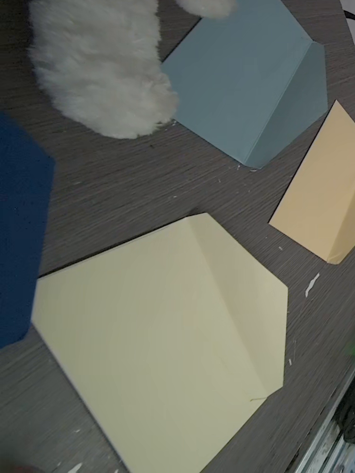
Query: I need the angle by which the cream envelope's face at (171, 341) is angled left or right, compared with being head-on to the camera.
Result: Right by 28 degrees
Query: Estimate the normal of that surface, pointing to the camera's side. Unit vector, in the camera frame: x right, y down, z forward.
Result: x=0.45, y=-0.01, z=-0.89
